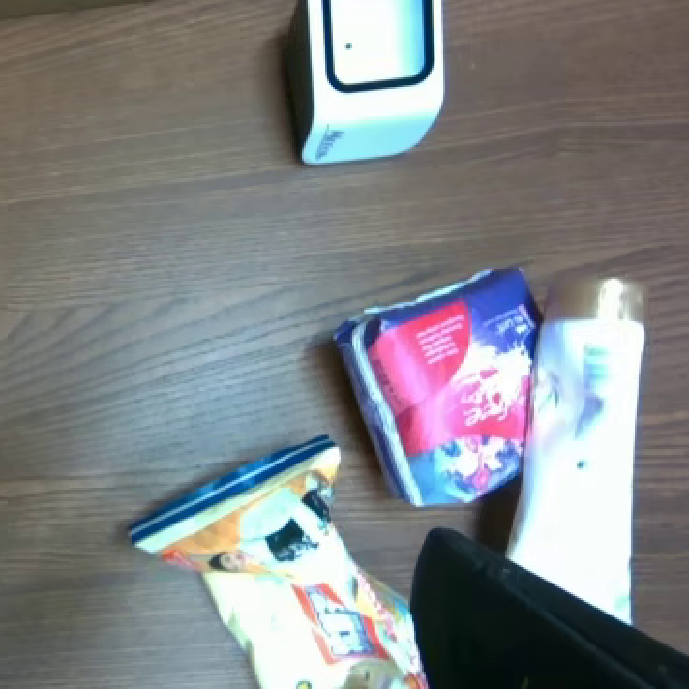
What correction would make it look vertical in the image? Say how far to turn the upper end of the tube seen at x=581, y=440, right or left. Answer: Turn it left by 5°
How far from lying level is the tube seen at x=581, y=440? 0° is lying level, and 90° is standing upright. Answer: 4°
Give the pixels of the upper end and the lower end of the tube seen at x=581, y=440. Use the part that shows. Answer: x=596, y=279 and x=567, y=605
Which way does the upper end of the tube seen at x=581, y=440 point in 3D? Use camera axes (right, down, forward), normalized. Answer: [0.12, -0.98, 0.15]
